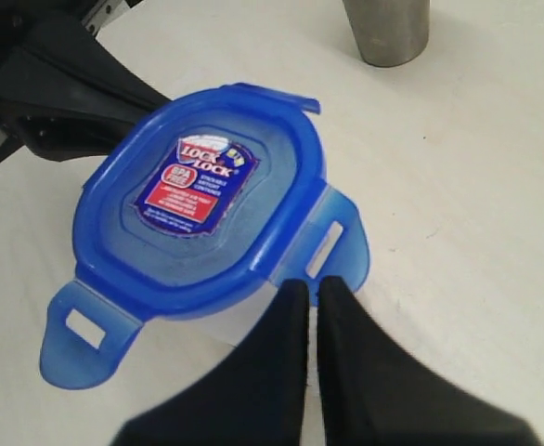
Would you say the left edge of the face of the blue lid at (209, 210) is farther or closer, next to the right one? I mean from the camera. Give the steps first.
Normal (right, down, forward): (-0.33, -0.47, -0.82)
Result: farther
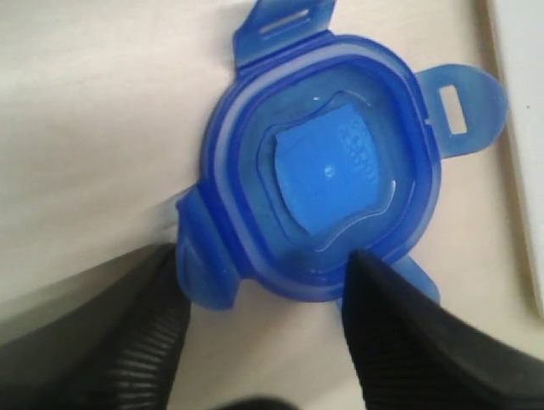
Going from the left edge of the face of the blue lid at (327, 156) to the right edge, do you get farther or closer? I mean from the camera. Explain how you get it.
Normal (right, down, forward): (0.40, 0.17, -0.90)
Result: farther
